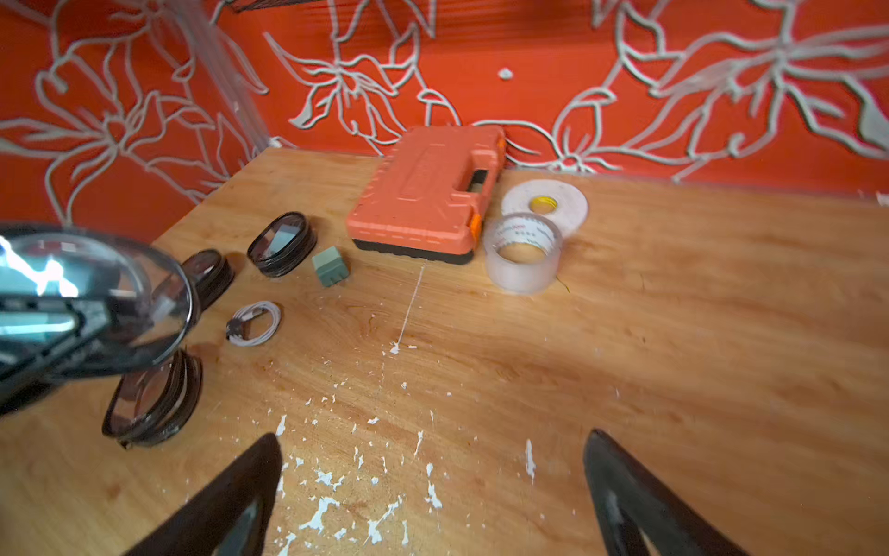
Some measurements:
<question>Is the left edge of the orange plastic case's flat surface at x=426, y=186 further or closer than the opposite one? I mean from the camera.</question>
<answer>Further</answer>
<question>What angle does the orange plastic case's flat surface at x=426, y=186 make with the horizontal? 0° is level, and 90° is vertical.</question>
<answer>1°</answer>
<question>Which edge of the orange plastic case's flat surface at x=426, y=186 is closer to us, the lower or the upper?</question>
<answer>Lower</answer>
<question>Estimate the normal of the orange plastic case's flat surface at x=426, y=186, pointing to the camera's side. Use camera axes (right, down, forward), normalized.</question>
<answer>x=-0.13, y=-0.63, z=-0.76</answer>
